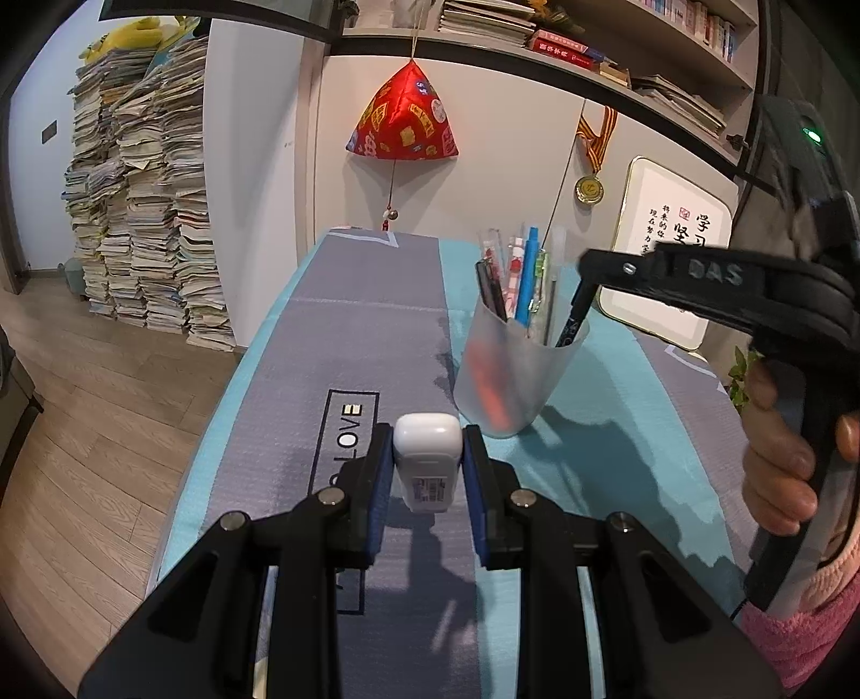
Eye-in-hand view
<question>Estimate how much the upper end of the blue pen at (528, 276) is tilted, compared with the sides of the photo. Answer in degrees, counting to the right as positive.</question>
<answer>8</answer>
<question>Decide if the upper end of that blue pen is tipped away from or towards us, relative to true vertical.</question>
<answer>away</answer>
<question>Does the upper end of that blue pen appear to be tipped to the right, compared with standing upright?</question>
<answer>no</answer>
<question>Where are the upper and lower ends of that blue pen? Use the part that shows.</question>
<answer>(534, 226) and (520, 326)</answer>
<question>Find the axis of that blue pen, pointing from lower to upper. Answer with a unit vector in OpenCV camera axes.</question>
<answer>x=0.13, y=-0.96, z=-0.23</answer>
